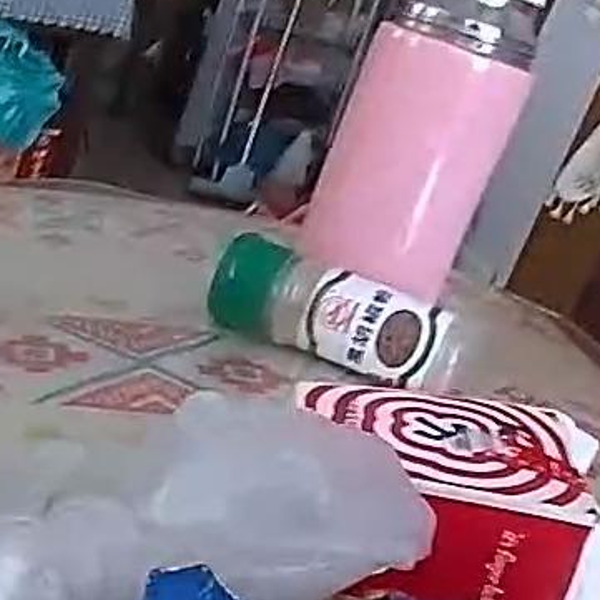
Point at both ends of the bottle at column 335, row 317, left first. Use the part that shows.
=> column 213, row 276 and column 454, row 362
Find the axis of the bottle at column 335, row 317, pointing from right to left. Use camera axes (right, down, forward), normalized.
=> x=-0.92, y=-0.34, z=0.20
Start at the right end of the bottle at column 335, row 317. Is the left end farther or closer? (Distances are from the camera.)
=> farther
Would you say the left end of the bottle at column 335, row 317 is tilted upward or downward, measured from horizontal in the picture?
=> up
